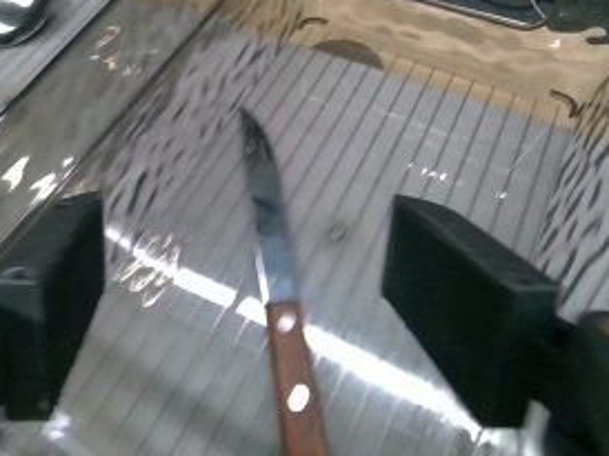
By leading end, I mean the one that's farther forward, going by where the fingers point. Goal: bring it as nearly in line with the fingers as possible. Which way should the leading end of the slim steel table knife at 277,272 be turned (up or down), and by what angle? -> Turn it down by 40°.
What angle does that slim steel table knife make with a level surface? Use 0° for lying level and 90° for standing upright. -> 1°.
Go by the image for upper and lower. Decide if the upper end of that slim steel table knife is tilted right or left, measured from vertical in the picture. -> Left.
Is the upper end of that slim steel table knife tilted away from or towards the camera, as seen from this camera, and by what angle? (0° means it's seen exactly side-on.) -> Away from the camera by 25°.
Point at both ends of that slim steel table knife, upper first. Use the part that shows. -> 253,110 and 303,454
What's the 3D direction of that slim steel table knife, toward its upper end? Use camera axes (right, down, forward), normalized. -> (-0.16, -0.88, 0.44)
